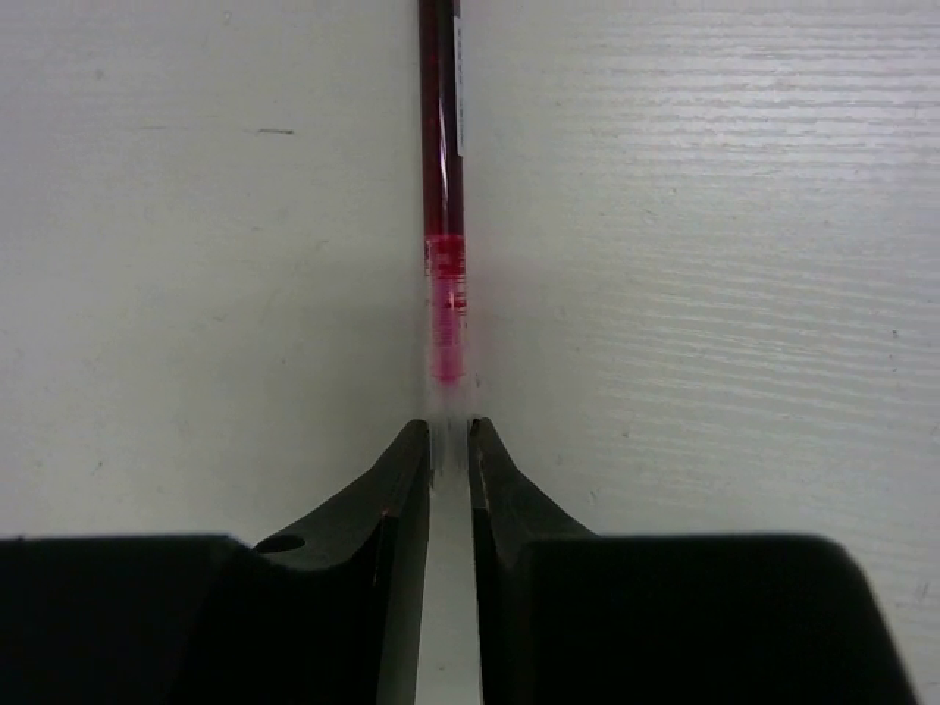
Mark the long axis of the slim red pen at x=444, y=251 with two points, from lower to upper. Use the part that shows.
x=450, y=473 and x=438, y=0

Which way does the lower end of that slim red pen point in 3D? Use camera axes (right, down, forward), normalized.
x=0.02, y=0.98, z=0.21

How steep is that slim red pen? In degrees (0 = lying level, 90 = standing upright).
1 degree

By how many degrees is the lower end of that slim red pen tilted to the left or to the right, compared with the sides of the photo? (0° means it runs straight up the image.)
right by 1 degree

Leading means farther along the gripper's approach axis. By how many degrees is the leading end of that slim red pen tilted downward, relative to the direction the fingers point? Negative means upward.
-52

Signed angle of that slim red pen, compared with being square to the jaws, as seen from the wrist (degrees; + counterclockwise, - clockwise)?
0

